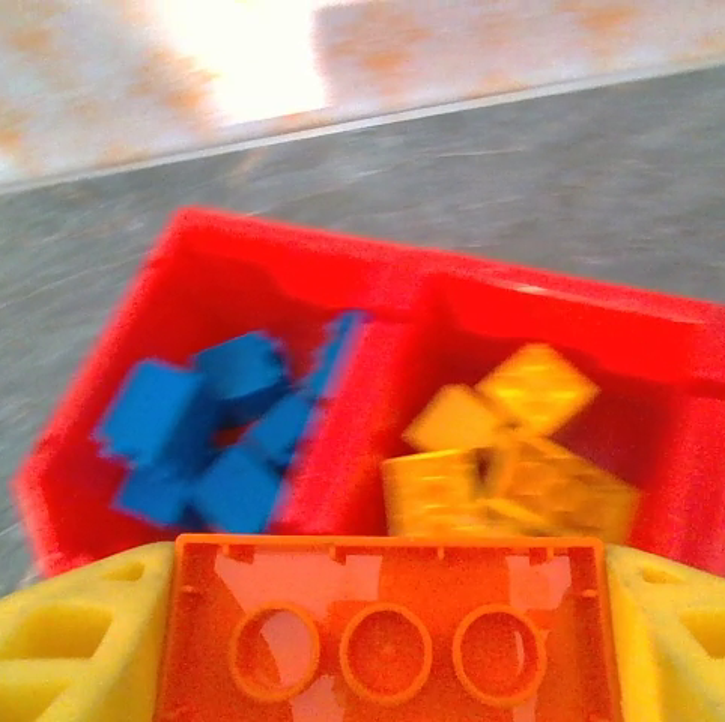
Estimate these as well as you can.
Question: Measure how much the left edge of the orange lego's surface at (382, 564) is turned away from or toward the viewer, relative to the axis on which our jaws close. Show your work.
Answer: Normal (right, down, forward): [-0.06, -0.43, -0.90]
Line between the fingertips: [1.00, 0.00, -0.06]
Result: 0°

